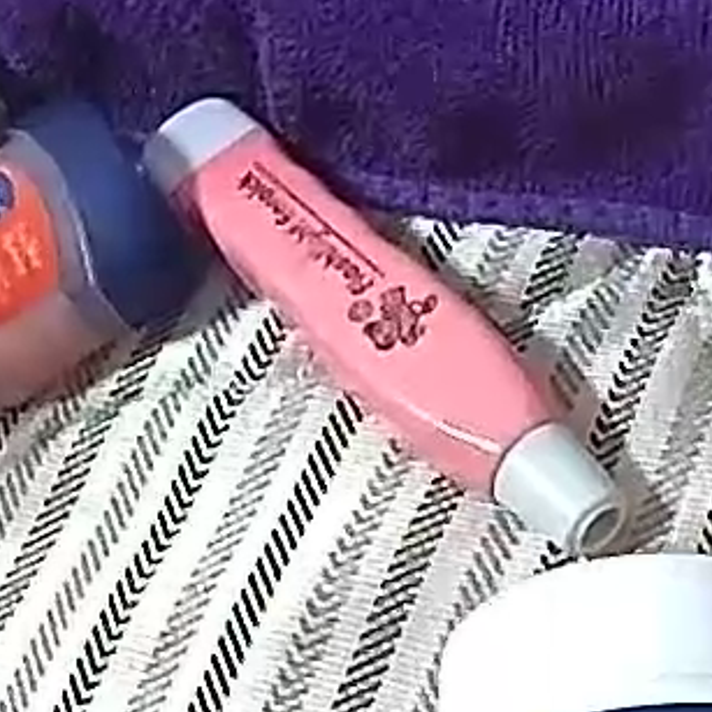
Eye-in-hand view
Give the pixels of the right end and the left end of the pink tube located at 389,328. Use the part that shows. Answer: 610,539 and 171,117
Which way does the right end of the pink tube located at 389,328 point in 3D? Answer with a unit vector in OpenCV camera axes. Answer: x=0.57, y=0.56, z=-0.60
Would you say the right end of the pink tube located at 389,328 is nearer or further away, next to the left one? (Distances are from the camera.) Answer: Nearer.
